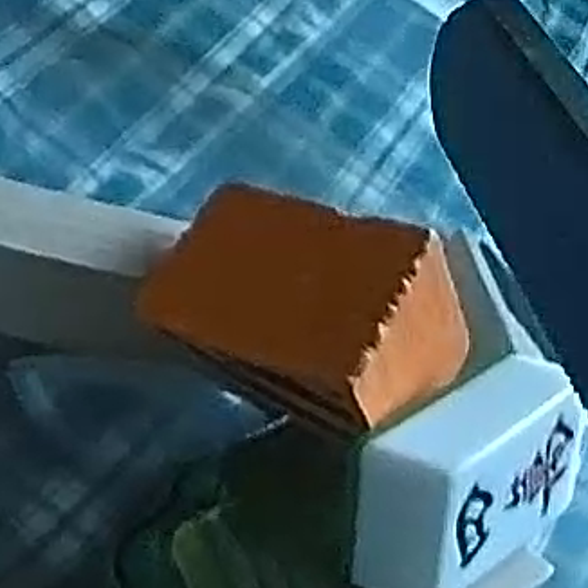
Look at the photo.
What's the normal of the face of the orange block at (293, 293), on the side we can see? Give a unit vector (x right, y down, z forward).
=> x=-0.18, y=-0.41, z=-0.89
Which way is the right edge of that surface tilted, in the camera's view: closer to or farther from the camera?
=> closer
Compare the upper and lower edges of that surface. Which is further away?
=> upper
